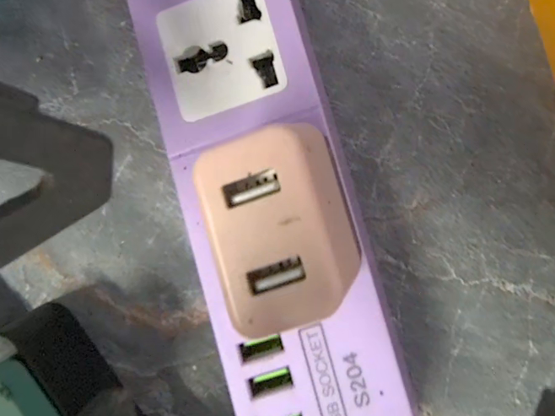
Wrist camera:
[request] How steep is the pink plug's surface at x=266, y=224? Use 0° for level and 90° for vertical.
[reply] 2°
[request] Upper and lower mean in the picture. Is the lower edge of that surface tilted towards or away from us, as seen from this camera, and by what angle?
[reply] away from us by 8°
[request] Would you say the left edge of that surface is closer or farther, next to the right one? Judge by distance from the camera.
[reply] farther
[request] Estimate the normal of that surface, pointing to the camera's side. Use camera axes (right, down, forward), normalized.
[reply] (-0.20, 0.11, -0.97)
